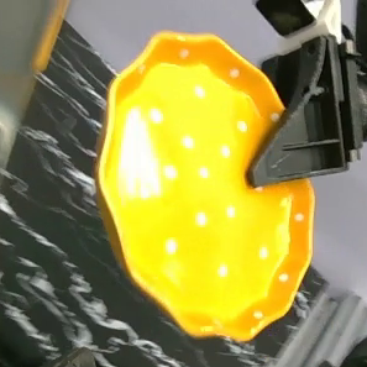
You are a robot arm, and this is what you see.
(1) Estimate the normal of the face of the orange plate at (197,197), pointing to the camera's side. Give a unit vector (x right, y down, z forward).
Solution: x=0.63, y=-0.18, z=-0.76
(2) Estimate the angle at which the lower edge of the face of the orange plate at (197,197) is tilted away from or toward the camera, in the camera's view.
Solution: toward the camera by 12 deg
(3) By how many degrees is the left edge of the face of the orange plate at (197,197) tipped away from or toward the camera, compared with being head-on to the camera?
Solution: toward the camera by 41 deg
